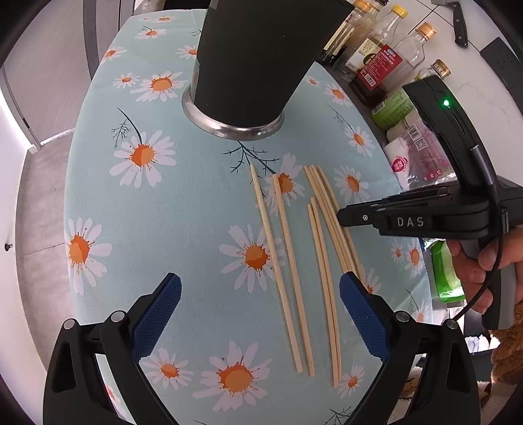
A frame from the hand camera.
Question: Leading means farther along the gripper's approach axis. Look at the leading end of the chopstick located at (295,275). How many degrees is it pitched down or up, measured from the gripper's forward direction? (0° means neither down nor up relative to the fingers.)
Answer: Up by 61 deg

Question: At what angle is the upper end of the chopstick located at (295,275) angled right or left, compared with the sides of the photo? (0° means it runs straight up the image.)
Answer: Left by 11 deg

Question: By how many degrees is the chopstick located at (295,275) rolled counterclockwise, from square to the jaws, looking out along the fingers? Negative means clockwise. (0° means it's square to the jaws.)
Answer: 12

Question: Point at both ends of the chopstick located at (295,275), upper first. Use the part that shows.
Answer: (274,174) and (312,376)

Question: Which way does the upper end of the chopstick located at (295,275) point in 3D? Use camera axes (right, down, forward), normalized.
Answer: x=-0.18, y=-0.95, z=0.27

